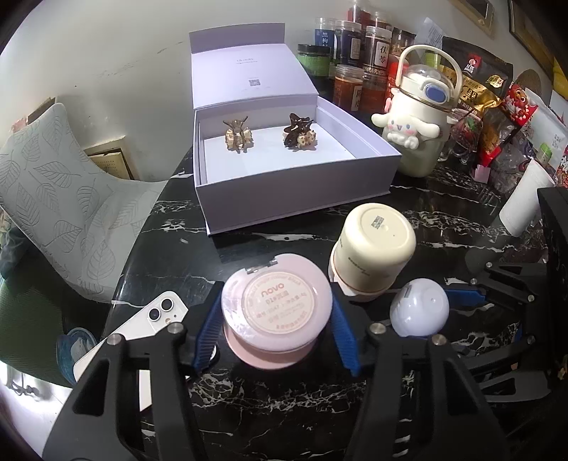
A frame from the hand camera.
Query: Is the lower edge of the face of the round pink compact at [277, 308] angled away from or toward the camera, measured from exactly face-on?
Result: toward
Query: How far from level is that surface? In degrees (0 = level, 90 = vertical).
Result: 3 deg
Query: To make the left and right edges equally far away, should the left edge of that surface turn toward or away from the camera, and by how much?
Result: turn it 2 deg away from the camera
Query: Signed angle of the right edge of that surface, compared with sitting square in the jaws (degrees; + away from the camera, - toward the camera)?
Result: 1
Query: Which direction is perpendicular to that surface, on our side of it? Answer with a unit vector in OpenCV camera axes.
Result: x=0.06, y=-0.61, z=-0.79
